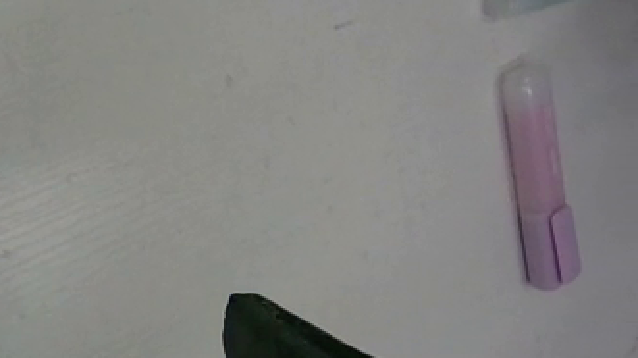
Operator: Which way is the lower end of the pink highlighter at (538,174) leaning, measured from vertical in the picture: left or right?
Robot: Right.
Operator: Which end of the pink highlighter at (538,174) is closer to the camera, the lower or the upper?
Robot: Upper.
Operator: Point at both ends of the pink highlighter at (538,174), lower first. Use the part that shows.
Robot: (555,289) and (521,60)
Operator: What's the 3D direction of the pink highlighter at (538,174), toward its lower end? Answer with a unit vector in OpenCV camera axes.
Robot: [0.21, 0.92, 0.33]
